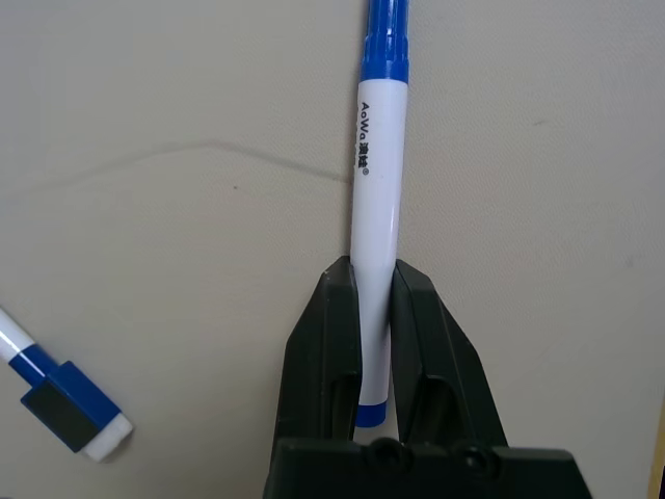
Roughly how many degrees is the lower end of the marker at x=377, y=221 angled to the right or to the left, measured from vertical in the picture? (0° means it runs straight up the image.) 1 degree left
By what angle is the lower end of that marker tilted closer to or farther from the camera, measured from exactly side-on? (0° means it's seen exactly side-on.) 6 degrees farther
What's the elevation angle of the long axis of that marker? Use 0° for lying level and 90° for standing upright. 2 degrees
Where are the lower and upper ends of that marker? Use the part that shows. x=372, y=427 and x=381, y=0
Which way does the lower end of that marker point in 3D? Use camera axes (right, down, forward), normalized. [0.00, 0.99, 0.15]
